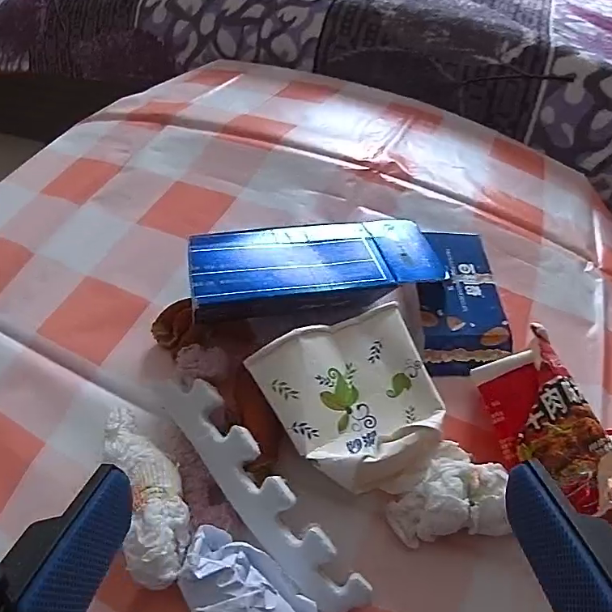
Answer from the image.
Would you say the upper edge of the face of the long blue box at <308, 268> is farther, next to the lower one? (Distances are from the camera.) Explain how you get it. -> Normal (right, down, forward): (0.20, -0.66, -0.73)
Result: Yes
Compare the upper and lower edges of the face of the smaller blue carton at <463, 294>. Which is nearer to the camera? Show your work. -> Normal (right, down, forward): (0.03, -0.66, -0.75)
Result: Lower
